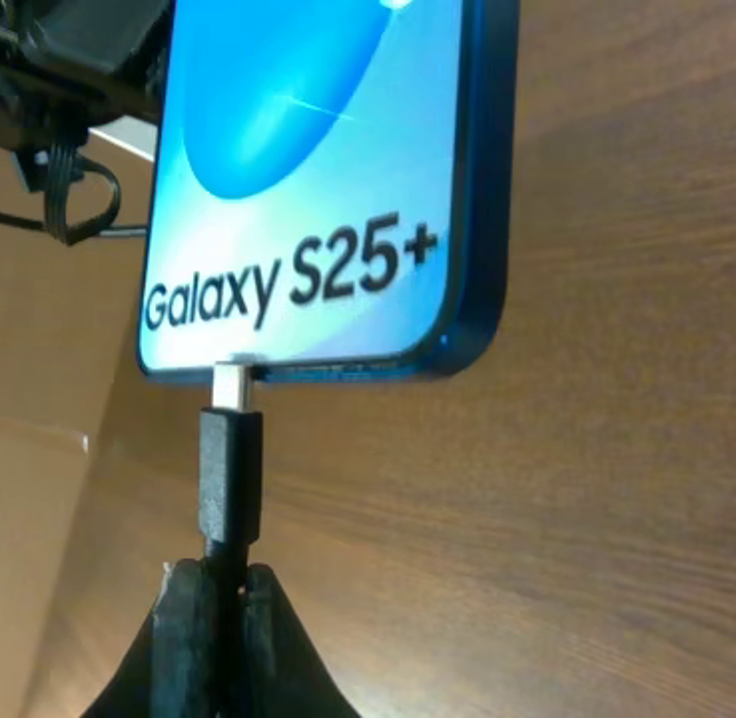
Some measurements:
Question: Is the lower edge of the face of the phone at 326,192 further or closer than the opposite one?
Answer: Closer

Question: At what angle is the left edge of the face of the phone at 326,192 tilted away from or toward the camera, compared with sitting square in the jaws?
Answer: Away from the camera by 50 degrees

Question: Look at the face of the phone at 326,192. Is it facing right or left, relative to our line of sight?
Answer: Left

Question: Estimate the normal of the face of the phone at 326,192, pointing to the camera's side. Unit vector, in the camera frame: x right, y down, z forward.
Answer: (-0.63, -0.17, -0.76)

